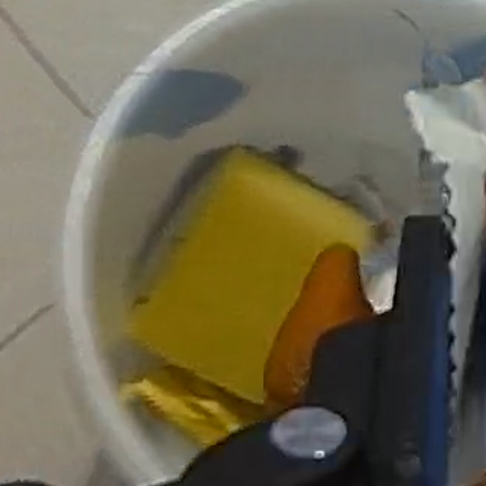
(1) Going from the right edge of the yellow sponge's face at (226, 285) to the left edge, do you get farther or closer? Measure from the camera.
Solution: farther
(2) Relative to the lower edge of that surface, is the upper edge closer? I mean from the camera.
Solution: yes
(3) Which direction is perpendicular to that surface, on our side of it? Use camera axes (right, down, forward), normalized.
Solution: (-0.14, 0.34, -0.93)
